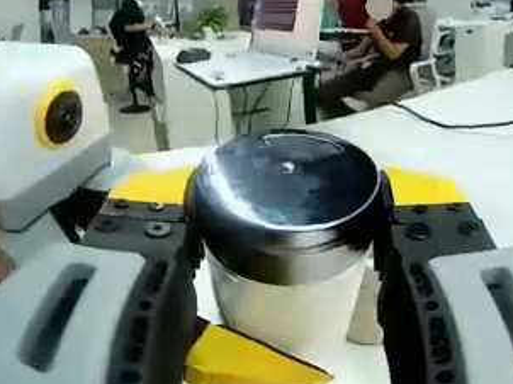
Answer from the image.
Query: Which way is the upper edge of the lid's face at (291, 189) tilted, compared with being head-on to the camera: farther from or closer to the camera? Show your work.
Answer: Normal (right, down, forward): x=0.01, y=-0.74, z=-0.67
Result: Farther
